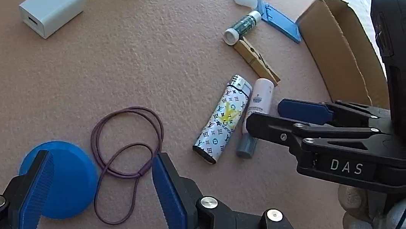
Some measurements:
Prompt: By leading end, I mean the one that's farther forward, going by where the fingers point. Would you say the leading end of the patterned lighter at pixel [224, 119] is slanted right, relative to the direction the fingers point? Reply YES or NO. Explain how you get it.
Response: Ends: upper [243, 77]; lower [204, 159]
Axis, lower to upper (right, down, forward): [0.42, -0.74, 0.52]
Fingers: [-0.40, -0.35, 0.85]
Result: YES

